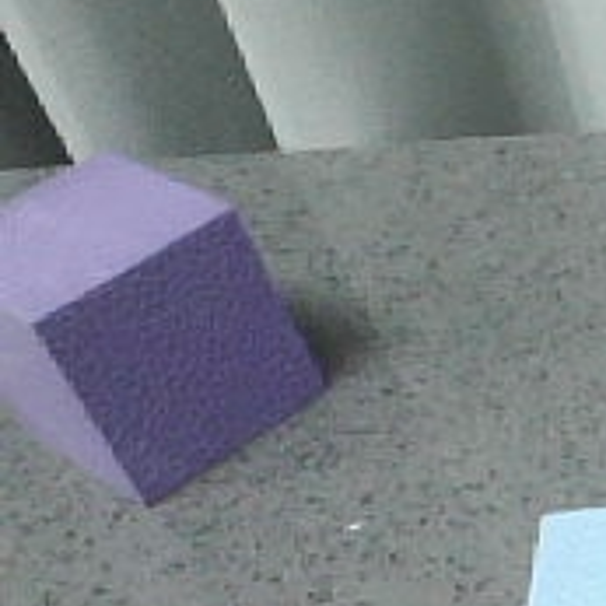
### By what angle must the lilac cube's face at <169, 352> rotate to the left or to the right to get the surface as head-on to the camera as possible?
turn it left by 32 degrees

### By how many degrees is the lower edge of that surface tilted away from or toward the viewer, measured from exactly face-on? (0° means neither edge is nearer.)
away by 18 degrees

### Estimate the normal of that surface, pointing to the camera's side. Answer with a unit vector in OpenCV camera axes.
(0.55, 0.26, -0.79)

